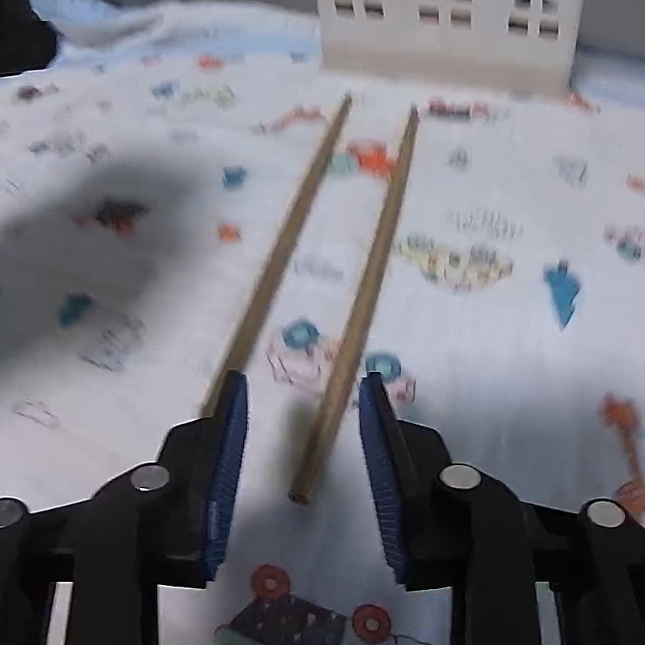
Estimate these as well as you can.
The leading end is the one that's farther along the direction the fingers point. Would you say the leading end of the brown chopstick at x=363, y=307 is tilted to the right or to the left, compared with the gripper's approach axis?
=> to the right
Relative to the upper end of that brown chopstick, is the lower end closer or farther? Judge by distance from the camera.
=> closer
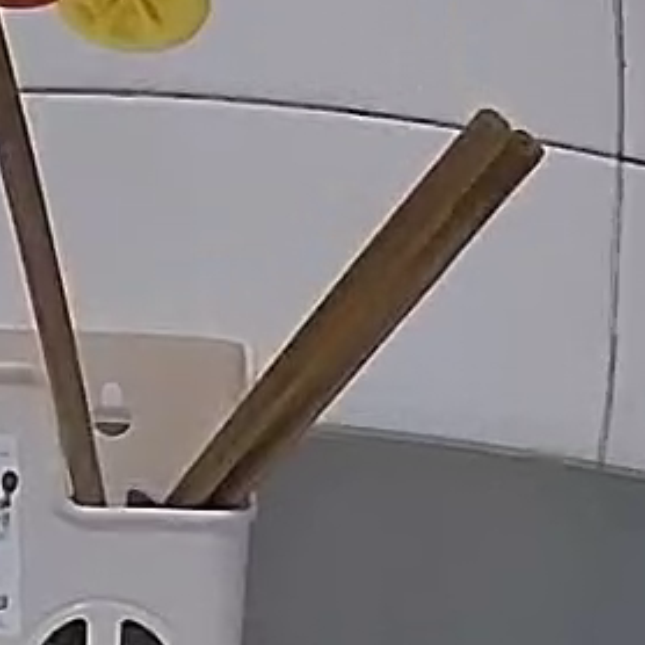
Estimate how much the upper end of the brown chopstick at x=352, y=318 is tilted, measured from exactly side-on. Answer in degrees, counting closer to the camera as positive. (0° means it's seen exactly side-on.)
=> 24
